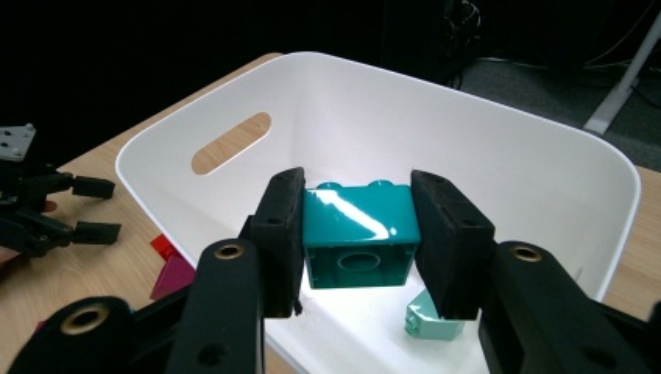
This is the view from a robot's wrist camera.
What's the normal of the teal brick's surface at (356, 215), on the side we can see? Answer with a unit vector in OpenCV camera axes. [0.02, -0.60, -0.80]
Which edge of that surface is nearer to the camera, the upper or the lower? Lower
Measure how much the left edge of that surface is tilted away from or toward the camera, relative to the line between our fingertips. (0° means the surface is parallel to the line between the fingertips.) 1 degree toward
